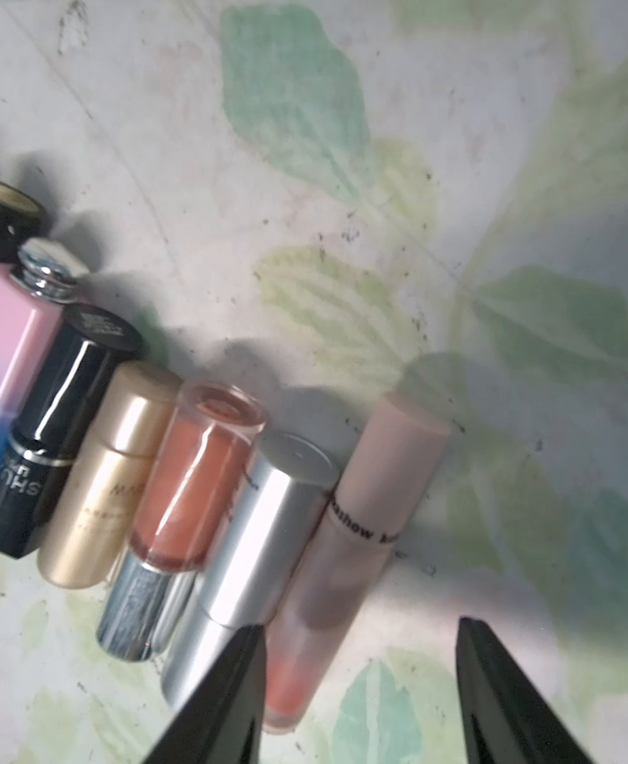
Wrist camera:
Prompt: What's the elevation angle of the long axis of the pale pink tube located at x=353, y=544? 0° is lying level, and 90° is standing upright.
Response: 4°

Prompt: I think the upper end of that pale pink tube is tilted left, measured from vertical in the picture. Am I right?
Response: no

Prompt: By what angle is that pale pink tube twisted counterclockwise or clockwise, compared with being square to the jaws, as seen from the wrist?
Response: clockwise by 27°

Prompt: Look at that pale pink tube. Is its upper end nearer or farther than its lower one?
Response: nearer

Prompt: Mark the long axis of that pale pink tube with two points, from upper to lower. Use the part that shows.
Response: x=429, y=396 and x=260, y=726

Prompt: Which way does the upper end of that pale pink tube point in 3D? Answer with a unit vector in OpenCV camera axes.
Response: [0.43, -0.88, -0.20]

